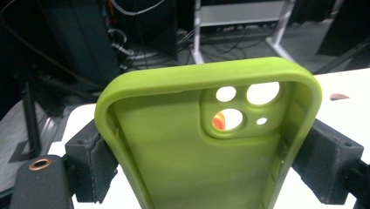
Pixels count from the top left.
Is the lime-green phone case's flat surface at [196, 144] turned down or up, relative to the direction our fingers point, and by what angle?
Down by 14 degrees
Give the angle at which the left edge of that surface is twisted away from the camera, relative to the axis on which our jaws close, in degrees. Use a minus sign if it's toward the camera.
-3
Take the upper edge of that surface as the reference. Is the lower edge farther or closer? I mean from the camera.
Farther
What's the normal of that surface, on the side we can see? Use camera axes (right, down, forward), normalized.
(0.05, 0.52, -0.85)
